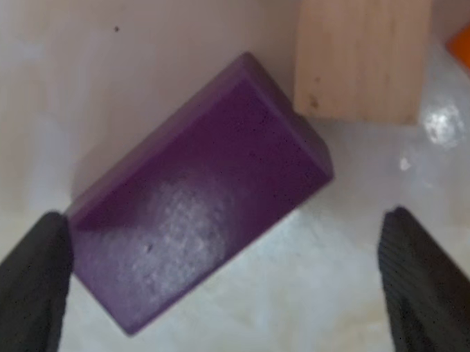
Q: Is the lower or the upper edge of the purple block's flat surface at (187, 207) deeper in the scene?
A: lower
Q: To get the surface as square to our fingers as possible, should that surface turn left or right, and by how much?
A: turn it right by 6°
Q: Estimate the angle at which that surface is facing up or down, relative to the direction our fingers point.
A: up by 18°
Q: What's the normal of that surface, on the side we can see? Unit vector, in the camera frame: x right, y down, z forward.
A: (-0.07, 0.50, -0.86)
